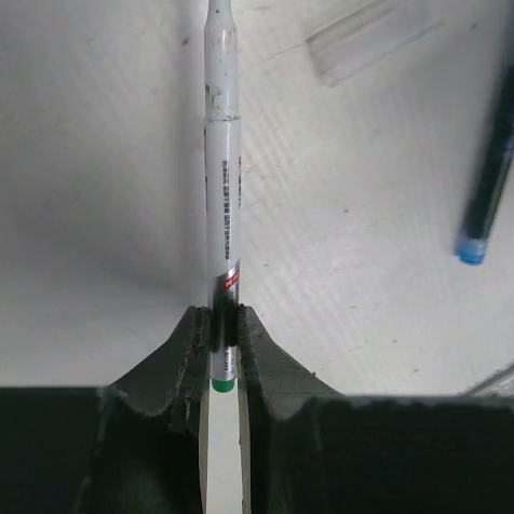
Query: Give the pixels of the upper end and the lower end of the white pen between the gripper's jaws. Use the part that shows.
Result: x=220, y=0 and x=225, y=391
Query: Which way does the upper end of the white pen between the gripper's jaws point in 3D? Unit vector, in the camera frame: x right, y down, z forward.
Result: x=0.02, y=-0.89, z=-0.45
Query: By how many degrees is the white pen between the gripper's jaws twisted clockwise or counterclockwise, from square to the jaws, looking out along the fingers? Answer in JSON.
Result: {"direction": "none", "degrees": 0}
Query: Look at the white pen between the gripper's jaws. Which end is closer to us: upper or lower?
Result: The upper end.
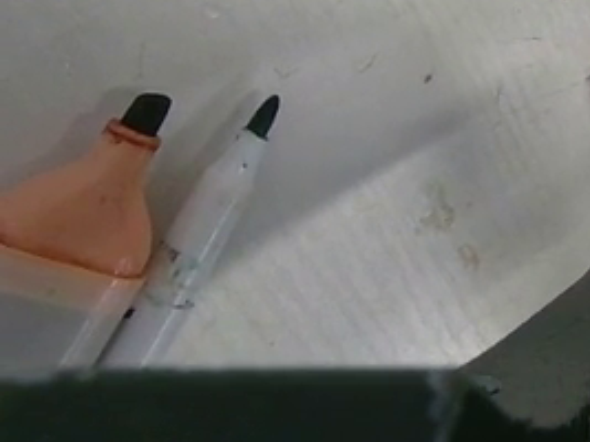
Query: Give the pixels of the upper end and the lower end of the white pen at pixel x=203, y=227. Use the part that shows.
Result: x=274, y=97 and x=124, y=372
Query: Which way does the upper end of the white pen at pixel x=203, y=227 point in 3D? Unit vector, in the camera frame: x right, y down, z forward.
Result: x=0.42, y=-0.90, z=-0.10
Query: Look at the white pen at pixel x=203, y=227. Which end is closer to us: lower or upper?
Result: The upper end.
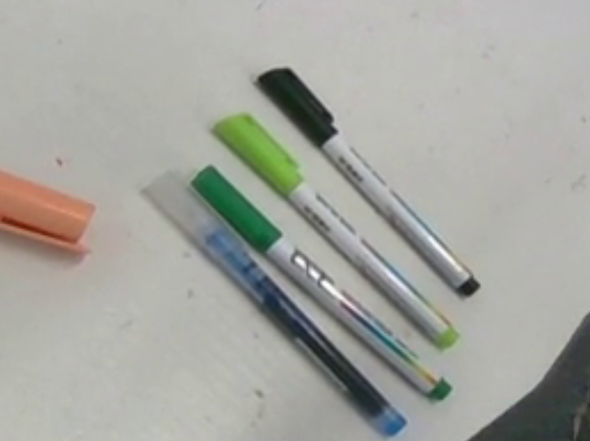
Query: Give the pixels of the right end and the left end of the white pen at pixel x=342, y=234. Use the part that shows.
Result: x=452, y=342 and x=224, y=117
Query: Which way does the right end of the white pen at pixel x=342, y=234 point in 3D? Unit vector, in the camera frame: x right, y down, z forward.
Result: x=0.69, y=0.72, z=-0.05
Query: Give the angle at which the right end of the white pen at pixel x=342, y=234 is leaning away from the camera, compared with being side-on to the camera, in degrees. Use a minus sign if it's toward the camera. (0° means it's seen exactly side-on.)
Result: -1
